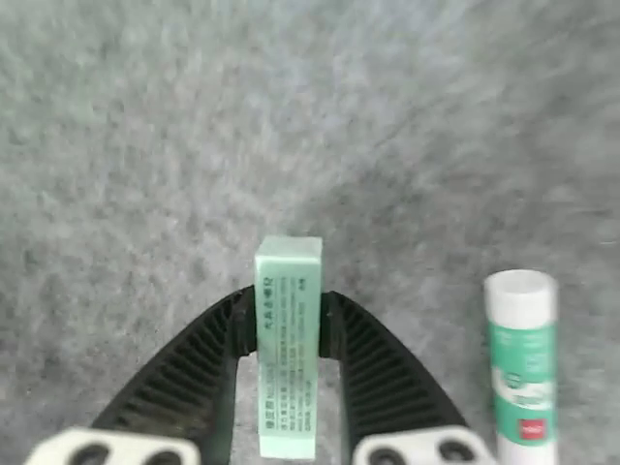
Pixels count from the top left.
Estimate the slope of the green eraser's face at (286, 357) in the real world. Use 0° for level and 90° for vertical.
4°

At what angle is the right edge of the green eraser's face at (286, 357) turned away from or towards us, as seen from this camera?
6° towards

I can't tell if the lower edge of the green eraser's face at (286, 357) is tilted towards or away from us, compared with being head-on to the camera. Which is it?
away

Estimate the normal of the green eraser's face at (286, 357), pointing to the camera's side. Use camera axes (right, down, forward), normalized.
(-0.05, 0.32, -0.95)

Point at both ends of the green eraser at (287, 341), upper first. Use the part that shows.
(284, 235) and (289, 460)

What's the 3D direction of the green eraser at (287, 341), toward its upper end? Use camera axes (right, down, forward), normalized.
(0.00, -0.95, -0.31)

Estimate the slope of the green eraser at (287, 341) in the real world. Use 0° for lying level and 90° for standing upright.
1°

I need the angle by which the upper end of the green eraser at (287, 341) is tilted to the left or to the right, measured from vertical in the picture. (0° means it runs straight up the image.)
1° left

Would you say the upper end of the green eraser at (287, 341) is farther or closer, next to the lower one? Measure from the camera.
closer

